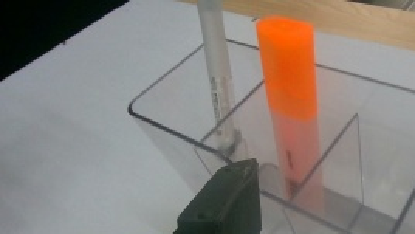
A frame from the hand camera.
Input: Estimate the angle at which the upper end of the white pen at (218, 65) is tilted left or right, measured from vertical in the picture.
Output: left by 8 degrees
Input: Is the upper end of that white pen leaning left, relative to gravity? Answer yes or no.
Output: no
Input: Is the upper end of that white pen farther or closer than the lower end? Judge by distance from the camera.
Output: closer
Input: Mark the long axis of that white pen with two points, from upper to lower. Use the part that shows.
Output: (209, 0) and (226, 122)
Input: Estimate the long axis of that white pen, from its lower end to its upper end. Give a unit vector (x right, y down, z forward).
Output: x=-0.13, y=-0.93, z=-0.36
